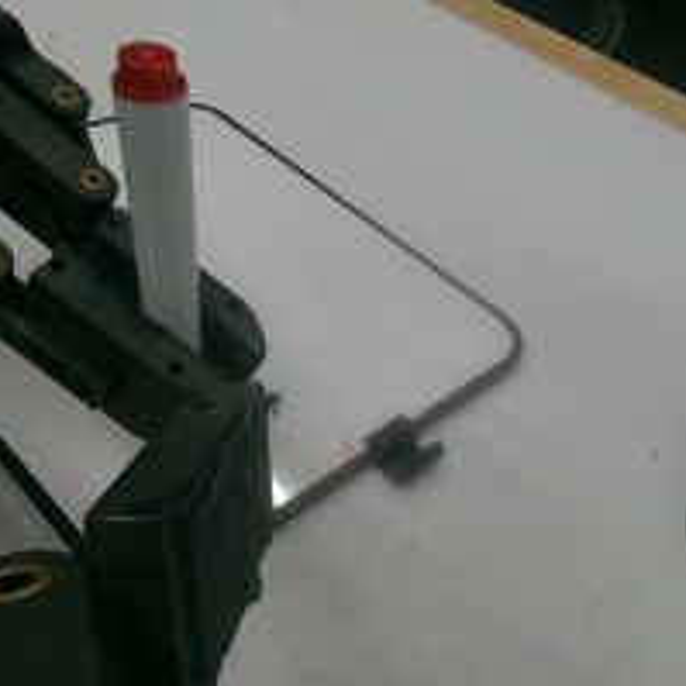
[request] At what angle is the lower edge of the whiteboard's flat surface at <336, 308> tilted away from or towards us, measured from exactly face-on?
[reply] 50 degrees towards
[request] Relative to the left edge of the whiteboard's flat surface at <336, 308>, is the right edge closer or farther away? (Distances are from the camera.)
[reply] farther away
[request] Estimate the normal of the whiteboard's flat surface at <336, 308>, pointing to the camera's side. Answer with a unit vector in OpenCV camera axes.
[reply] x=0.10, y=-0.73, z=-0.67
